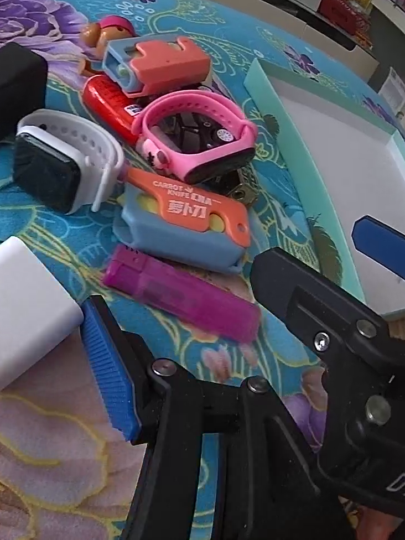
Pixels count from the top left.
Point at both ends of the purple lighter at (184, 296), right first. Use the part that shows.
(259, 331) and (108, 261)
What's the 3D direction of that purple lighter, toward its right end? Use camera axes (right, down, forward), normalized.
(0.86, 0.40, 0.32)
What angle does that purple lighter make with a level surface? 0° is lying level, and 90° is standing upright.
1°
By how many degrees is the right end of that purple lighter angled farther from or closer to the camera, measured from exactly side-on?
19° farther from the camera
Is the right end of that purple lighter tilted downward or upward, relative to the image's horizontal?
downward
